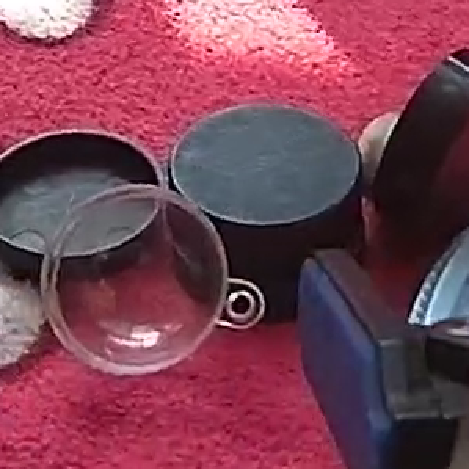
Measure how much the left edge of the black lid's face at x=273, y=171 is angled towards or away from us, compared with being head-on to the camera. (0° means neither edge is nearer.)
1 deg away from us
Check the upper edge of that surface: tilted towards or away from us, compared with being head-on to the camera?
away from us
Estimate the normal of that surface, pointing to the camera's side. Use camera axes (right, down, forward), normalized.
x=-0.03, y=-0.70, z=-0.71
